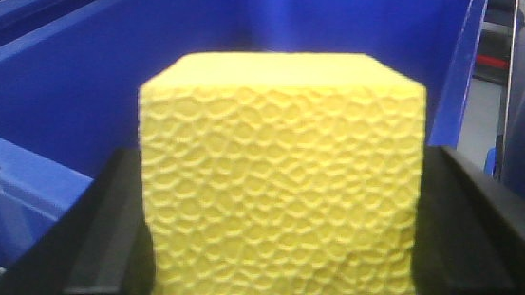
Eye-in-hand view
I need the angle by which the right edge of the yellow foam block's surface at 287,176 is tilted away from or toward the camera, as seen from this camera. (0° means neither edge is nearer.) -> 5 degrees away from the camera
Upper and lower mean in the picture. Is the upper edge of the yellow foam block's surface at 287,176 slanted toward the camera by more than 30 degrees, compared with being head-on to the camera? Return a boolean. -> False
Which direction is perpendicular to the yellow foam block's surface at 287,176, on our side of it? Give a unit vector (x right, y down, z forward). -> x=0.03, y=0.28, z=-0.96
